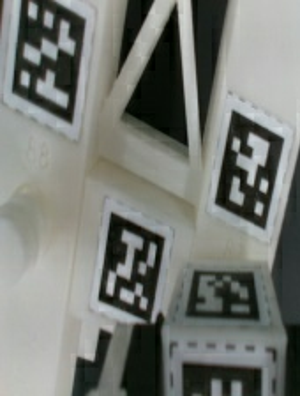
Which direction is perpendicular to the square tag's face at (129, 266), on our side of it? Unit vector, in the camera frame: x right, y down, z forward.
(-0.14, 0.26, -0.96)

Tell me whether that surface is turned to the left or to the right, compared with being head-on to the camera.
Left

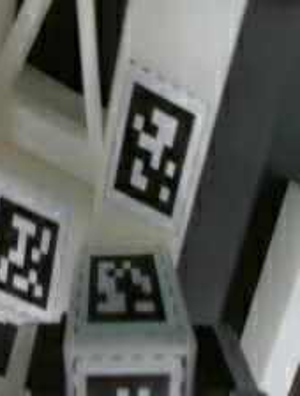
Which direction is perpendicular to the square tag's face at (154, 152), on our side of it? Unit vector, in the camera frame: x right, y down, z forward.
(0.08, 0.36, -0.93)

